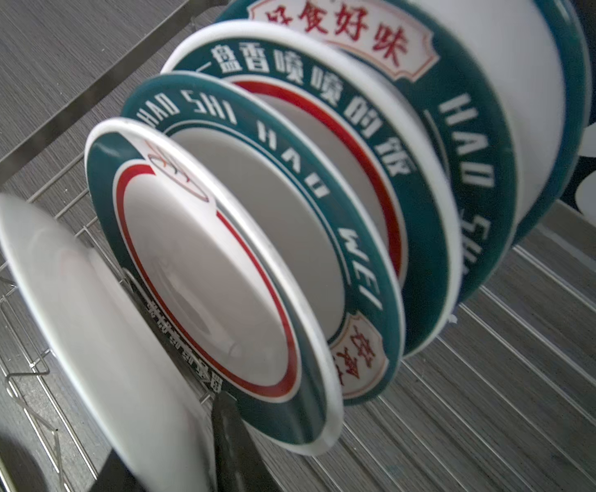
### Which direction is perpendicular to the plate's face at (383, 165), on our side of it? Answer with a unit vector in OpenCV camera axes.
(-0.45, 0.41, -0.79)

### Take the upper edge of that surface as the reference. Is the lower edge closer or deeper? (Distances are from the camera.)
deeper

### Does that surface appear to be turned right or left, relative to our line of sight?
left

